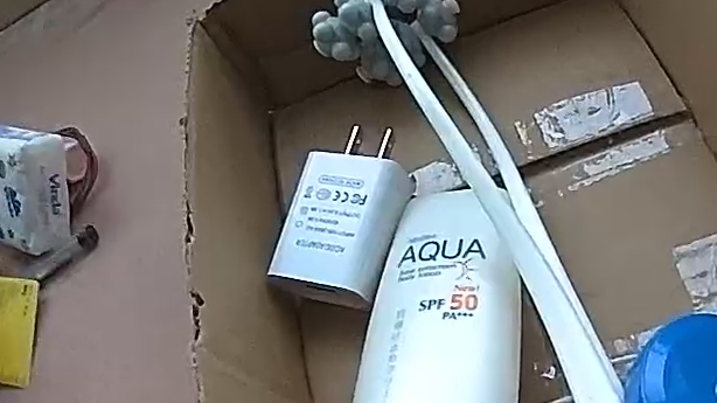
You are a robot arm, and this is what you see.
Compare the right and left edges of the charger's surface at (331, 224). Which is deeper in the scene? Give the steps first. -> Normal (right, down, forward): x=-0.33, y=-0.43, z=-0.84
Result: The left edge.
